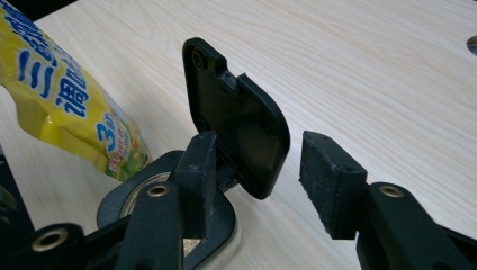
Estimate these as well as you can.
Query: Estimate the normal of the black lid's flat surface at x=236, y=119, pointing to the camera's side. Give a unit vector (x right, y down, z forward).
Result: x=-0.80, y=0.46, z=-0.39
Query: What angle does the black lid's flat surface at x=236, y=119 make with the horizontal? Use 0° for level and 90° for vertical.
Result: 80 deg
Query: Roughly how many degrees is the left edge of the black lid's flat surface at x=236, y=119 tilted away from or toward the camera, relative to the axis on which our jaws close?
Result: Away by 53 deg
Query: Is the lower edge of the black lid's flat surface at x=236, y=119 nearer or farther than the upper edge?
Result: Farther
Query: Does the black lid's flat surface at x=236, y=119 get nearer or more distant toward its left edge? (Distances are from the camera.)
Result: More distant
